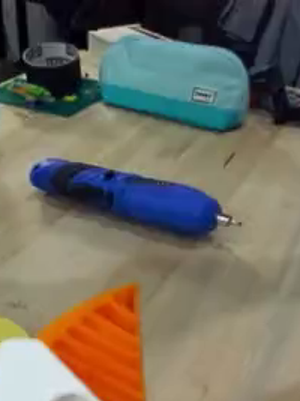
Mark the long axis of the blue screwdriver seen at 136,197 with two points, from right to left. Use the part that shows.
240,226 and 31,167
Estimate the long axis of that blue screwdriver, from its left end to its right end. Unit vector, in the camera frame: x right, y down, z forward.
[0.89, 0.25, -0.38]
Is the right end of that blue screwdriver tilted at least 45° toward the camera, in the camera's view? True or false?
false
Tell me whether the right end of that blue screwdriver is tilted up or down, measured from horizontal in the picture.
down
